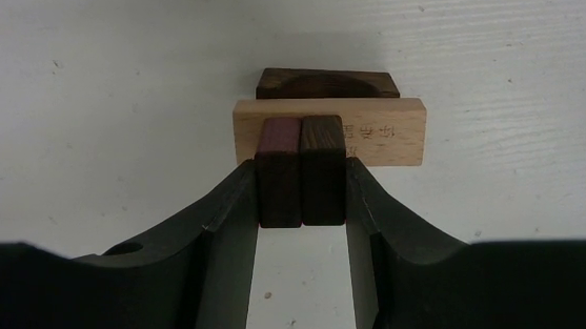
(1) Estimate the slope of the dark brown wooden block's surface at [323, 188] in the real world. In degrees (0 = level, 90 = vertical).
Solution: 3 degrees
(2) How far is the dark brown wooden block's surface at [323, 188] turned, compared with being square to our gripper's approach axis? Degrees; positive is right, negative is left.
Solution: 1
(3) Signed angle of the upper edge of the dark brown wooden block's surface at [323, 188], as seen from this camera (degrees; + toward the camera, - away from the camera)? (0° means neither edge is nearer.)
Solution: 30
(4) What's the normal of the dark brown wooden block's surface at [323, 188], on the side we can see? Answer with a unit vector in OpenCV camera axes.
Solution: (-0.04, 0.45, -0.89)
